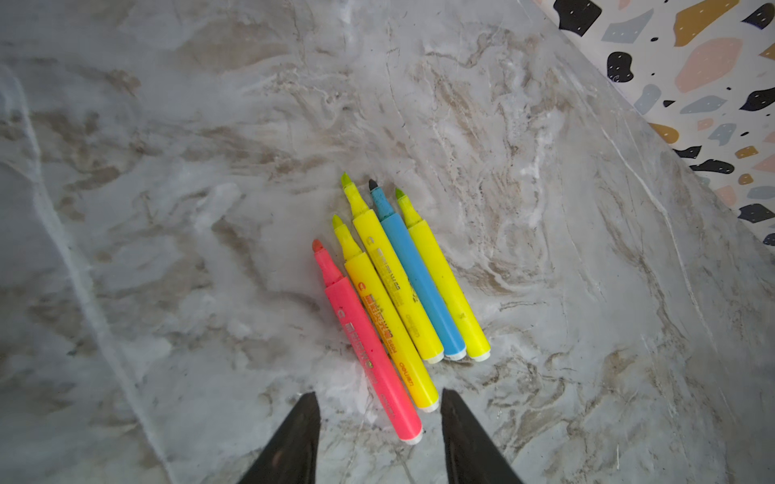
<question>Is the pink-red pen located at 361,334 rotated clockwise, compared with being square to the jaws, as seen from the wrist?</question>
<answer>No.</answer>
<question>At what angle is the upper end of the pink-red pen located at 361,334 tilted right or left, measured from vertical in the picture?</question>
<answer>Left by 27 deg.</answer>
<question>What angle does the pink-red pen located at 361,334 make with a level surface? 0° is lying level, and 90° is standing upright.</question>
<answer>2 deg.</answer>
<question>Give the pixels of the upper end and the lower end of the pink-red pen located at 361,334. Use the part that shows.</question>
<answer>313,241 and 417,443</answer>
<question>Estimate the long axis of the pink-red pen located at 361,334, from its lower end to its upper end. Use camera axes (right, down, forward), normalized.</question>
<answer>(-0.48, -0.88, 0.02)</answer>
